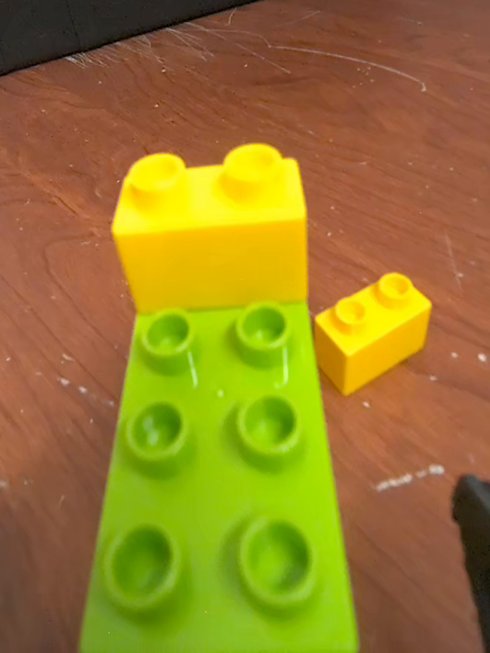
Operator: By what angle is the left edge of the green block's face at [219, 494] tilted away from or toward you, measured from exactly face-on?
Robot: away from me by 8 deg
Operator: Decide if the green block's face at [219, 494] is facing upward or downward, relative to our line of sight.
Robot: upward
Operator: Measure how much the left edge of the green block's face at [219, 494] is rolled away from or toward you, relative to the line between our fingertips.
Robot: away from me by 7 deg
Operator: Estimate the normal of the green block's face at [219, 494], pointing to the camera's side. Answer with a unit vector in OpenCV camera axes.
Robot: x=-0.09, y=-0.65, z=-0.75
